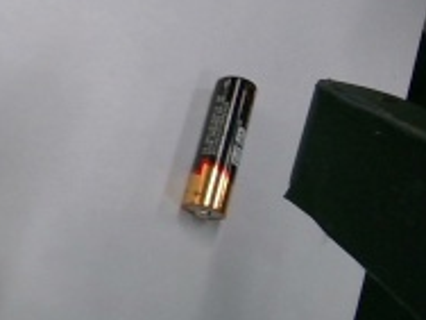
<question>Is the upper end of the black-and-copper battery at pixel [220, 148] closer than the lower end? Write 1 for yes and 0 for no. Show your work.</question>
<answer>Ends: upper [237, 77]; lower [204, 218]
Axis, lower to upper (right, down, forward): (0.21, -0.92, 0.34)
Result: 0</answer>
